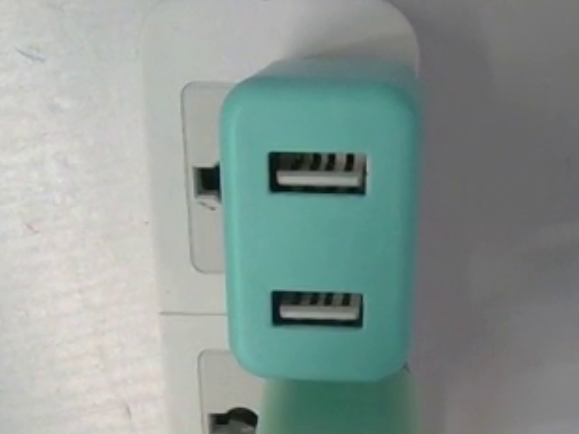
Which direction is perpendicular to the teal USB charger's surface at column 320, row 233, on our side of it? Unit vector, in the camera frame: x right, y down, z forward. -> [-0.03, 0.13, -0.99]
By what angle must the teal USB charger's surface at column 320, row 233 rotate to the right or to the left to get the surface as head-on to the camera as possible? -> 0 degrees.
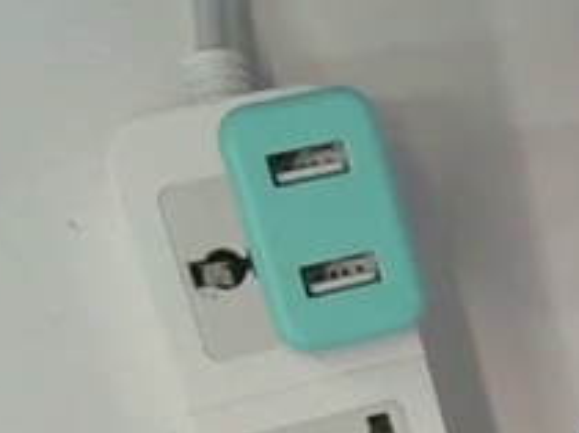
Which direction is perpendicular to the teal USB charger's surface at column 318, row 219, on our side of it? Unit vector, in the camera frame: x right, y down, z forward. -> [-0.04, -0.08, -1.00]
